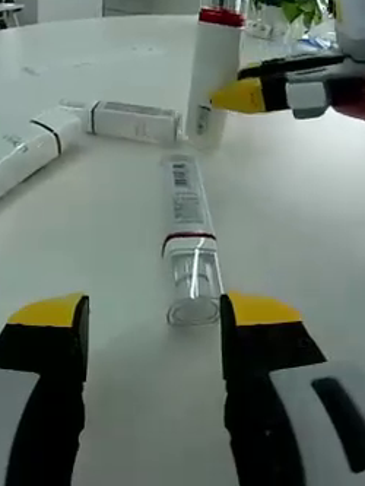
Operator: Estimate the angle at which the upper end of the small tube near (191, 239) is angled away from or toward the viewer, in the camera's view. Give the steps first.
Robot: Ends: upper (182, 154); lower (198, 324)
Axis, lower to upper (right, down, forward): x=-0.06, y=-0.80, z=0.59
Result: Away by 40 deg.
